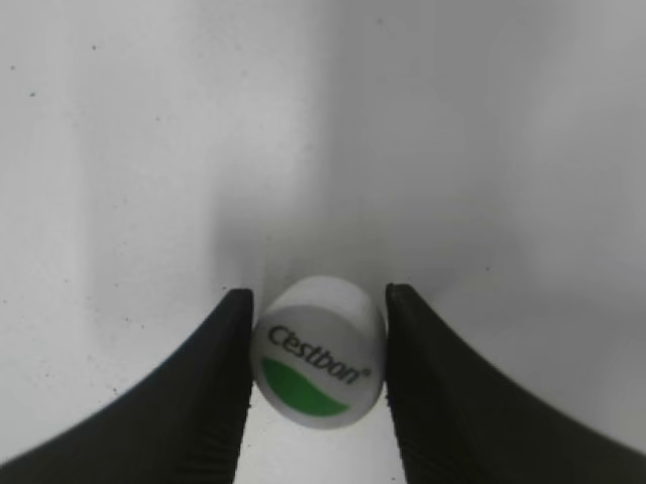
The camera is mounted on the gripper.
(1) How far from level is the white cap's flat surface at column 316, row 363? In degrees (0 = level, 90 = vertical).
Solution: 12°
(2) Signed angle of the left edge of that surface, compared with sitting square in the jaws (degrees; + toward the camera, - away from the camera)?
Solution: -15
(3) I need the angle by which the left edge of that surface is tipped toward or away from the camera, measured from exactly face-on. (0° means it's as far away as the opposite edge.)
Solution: Away from the camera by 16°
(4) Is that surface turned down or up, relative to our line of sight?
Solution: Down
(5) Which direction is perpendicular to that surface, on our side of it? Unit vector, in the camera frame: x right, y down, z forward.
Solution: [-0.23, 0.21, -0.95]
